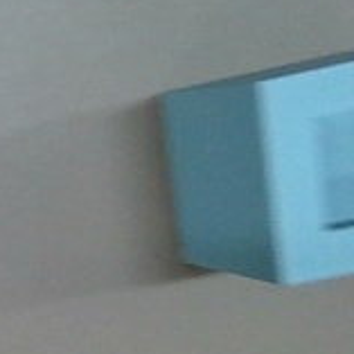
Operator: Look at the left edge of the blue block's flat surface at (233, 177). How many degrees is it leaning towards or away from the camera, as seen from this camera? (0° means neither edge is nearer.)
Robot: away by 59°
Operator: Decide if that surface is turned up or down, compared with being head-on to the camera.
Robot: down
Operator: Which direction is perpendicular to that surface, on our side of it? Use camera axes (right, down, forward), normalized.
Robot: [-0.87, 0.16, -0.47]
